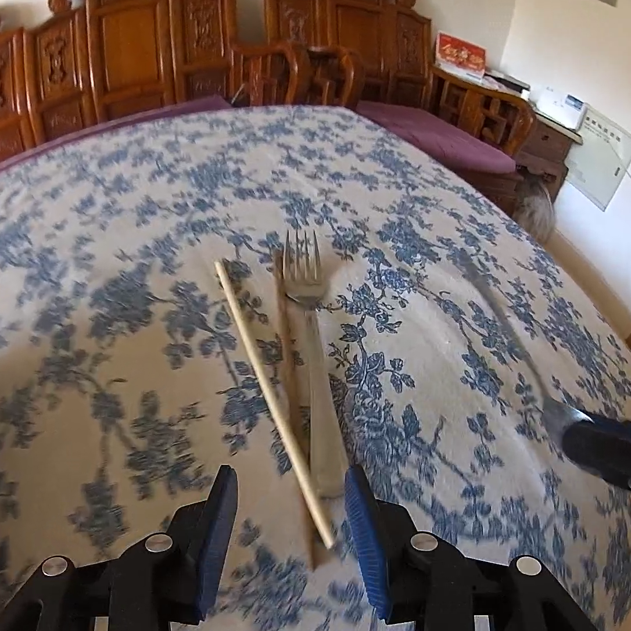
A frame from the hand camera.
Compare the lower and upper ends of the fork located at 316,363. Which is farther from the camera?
The upper end.
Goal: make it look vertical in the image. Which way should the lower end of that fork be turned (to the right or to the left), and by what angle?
Turn it to the left by 8 degrees.
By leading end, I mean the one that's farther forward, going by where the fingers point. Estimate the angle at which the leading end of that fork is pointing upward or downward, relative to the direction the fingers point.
Upward by 42 degrees.
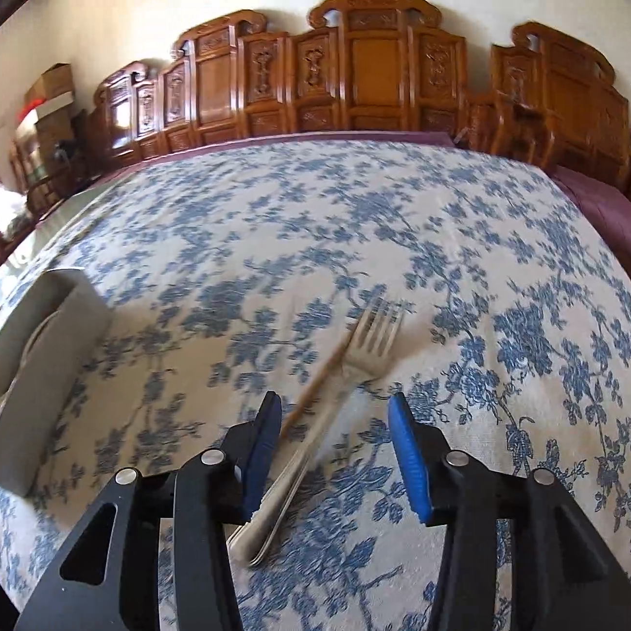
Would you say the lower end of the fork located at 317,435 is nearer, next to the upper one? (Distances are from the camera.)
Yes.
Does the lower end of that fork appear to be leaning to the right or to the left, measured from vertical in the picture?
To the left.
